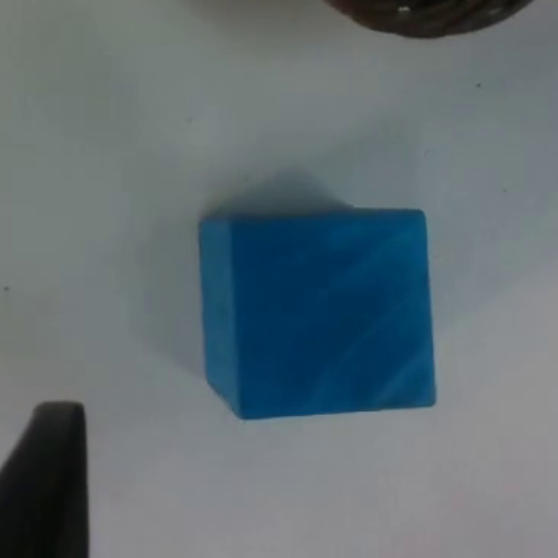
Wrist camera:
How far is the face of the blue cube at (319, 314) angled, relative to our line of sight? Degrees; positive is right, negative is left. 14
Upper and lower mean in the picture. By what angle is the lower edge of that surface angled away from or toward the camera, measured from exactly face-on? 5° away from the camera
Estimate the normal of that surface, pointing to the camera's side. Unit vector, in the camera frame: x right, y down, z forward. [0.21, 0.06, -0.98]
